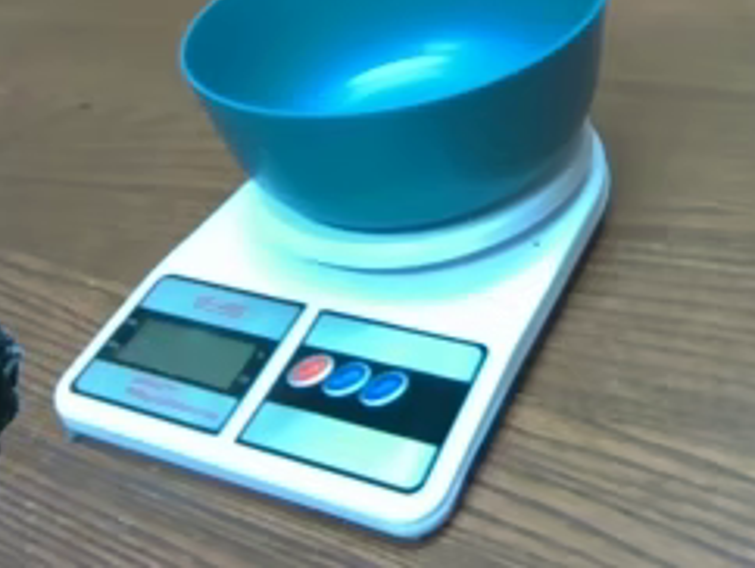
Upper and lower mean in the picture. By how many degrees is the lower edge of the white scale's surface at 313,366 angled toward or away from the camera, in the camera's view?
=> Toward by 42 degrees
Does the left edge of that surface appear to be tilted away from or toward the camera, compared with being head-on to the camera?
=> Away
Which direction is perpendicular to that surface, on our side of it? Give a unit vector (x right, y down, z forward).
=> x=-0.25, y=-0.69, z=-0.68
